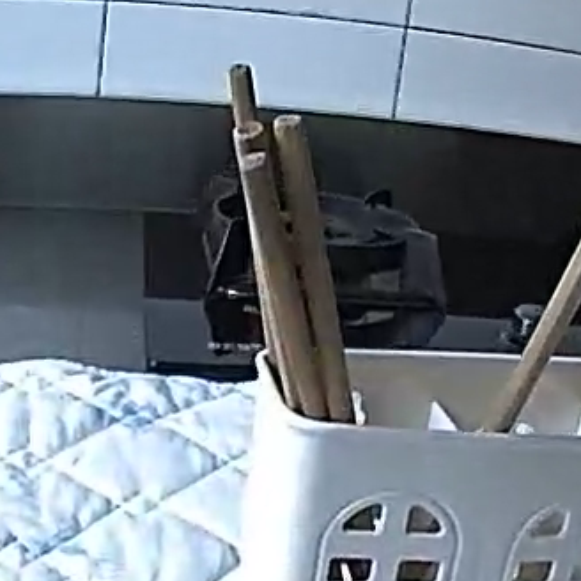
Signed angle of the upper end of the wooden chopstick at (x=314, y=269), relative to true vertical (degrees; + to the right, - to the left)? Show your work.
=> Ends: upper (x=286, y=114); lower (x=341, y=424)
Axis, lower to upper (right, down, forward): (-0.15, -0.76, -0.63)
Up: (0.10, -0.95, -0.30)
Result: -14
